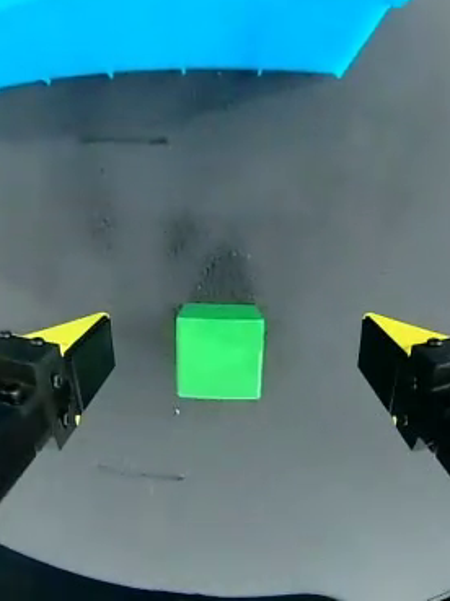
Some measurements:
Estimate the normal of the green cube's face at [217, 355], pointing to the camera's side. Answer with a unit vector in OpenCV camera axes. x=0.02, y=0.14, z=-0.99
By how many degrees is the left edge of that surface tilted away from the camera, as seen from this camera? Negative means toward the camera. 0
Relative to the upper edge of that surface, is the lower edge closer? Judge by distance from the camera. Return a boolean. false
